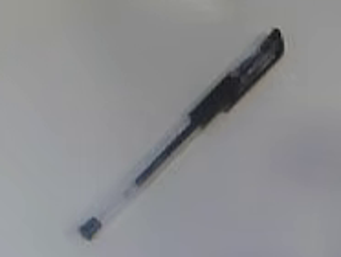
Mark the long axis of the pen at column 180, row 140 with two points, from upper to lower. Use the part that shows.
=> column 283, row 34 and column 85, row 237
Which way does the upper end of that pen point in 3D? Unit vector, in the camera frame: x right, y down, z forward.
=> [0.65, -0.65, 0.40]
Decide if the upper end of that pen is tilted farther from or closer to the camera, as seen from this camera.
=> farther
